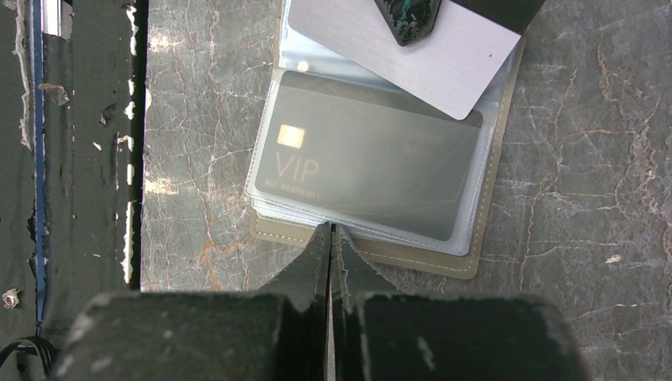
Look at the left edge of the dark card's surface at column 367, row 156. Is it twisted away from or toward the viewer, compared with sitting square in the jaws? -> away
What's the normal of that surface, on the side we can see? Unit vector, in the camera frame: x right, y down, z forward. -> [-0.19, 0.06, -0.98]
